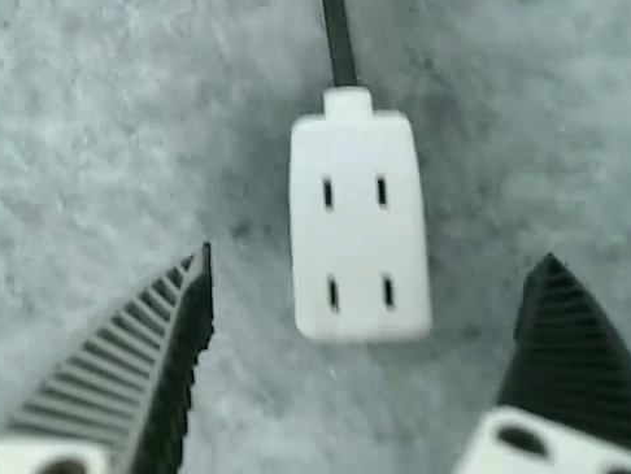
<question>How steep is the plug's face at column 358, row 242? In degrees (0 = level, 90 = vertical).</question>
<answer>5 degrees.</answer>
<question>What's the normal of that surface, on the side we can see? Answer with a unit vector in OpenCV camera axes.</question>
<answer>[-0.05, 0.02, -1.00]</answer>
